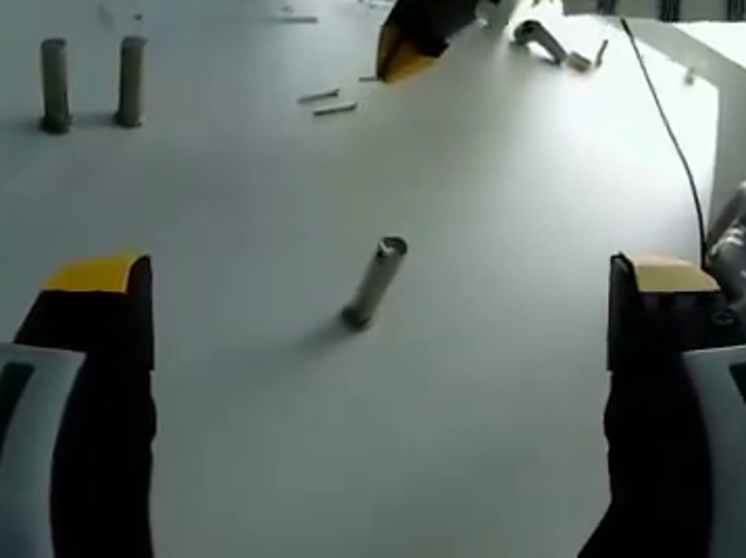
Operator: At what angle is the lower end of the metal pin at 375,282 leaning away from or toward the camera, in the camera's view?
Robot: Away from the camera by 51 degrees
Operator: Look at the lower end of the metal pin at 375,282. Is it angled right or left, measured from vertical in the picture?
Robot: Left
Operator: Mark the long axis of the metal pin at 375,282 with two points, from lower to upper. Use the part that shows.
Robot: 351,327 and 398,237
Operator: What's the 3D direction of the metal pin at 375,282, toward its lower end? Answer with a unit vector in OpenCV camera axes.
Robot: x=-0.28, y=0.59, z=0.76
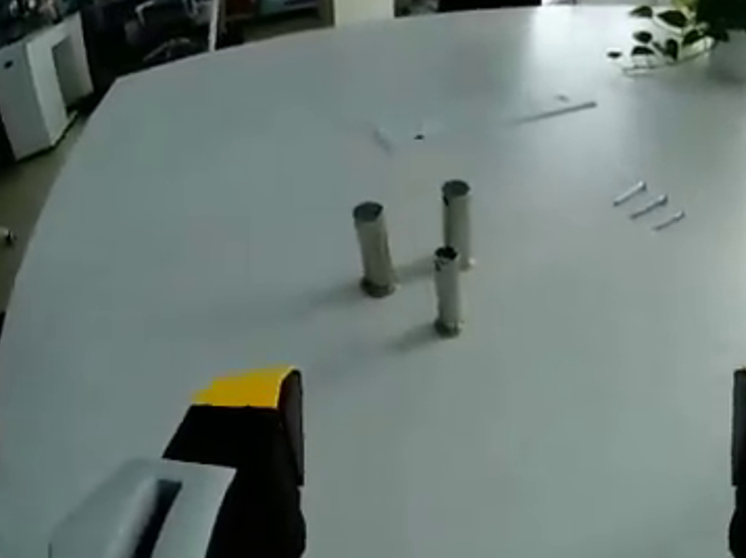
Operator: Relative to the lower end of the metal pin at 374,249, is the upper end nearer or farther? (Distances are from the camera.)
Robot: Nearer
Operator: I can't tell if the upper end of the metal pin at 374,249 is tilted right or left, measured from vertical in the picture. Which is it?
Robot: Left
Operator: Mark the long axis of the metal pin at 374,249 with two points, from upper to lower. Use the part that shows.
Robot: 367,202 and 381,297
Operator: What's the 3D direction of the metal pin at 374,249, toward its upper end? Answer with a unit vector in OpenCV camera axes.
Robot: x=-0.12, y=-0.72, z=-0.69
